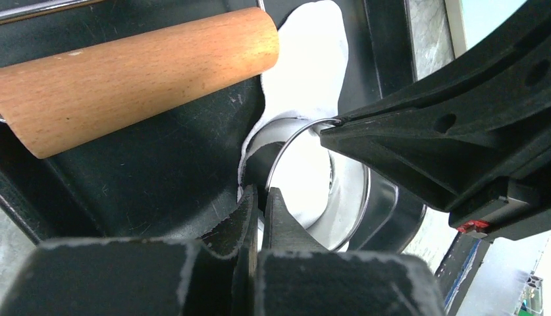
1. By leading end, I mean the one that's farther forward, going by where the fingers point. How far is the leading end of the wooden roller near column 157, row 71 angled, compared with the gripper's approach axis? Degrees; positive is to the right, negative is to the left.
48
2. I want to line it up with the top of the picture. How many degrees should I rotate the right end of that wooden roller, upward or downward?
turn it down by 18°
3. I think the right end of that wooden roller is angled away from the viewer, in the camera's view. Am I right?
yes
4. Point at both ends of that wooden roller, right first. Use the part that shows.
column 277, row 32 and column 5, row 121
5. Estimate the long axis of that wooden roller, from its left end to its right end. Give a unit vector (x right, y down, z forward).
[0.75, -0.46, 0.47]
